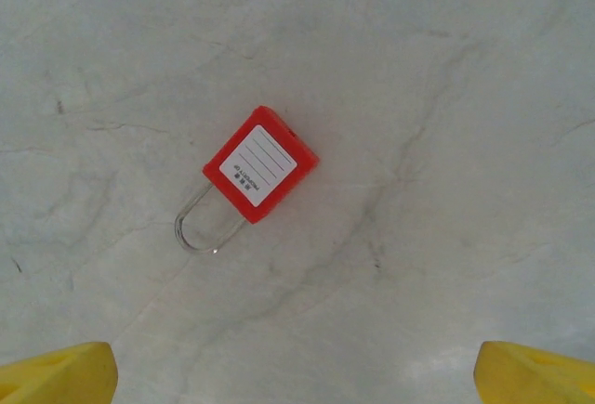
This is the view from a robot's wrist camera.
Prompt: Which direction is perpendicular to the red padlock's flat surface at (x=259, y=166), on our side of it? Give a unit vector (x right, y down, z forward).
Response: x=-0.17, y=0.16, z=-0.97

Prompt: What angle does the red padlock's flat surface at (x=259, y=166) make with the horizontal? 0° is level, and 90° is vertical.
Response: 1°

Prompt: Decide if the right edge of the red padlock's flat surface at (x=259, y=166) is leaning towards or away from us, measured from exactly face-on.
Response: towards

